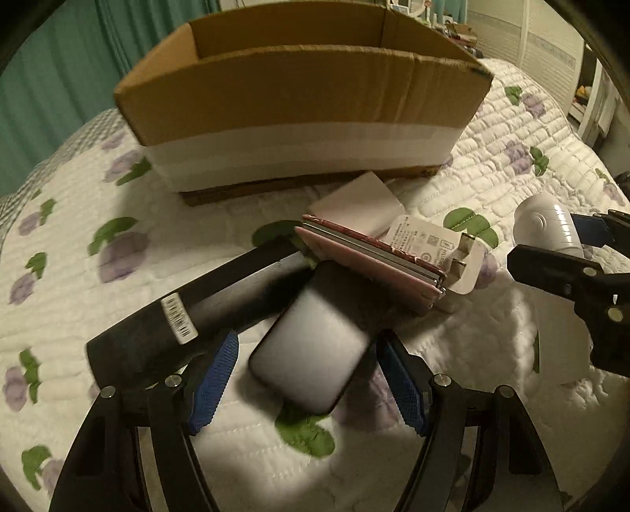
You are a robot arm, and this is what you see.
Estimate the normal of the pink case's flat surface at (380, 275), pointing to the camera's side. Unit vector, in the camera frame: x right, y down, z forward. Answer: (-0.49, 0.84, -0.24)
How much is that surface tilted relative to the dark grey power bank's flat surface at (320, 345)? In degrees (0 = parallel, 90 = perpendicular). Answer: 78°
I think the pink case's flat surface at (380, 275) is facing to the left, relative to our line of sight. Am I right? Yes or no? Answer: Yes
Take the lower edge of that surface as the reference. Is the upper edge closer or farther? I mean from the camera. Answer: Closer
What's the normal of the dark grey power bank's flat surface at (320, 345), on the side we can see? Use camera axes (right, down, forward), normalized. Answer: (0.08, -0.45, -0.89)
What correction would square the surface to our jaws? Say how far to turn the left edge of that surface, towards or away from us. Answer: Turn it away from us by 2°
